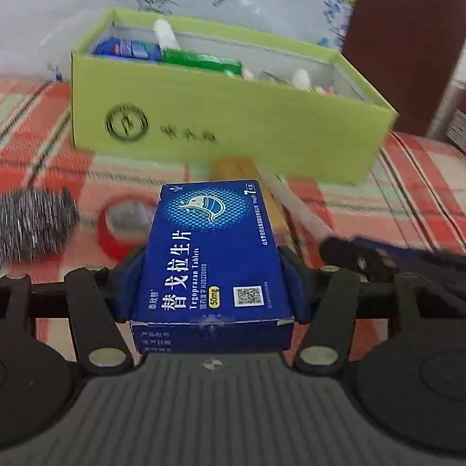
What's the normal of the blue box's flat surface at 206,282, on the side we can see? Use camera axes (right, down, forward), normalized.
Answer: [0.02, -0.78, -0.62]
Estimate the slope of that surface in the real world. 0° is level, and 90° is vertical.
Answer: 15 degrees.
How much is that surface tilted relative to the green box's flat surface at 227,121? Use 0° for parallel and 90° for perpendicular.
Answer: 79 degrees.
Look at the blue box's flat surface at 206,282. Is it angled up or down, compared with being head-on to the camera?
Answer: Up.
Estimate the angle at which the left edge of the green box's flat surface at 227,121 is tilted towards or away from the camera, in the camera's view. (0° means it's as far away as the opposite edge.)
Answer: Towards the camera by 6 degrees.
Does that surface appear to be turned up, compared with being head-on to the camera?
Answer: No.
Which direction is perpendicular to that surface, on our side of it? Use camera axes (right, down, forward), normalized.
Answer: [0.10, 0.75, -0.65]
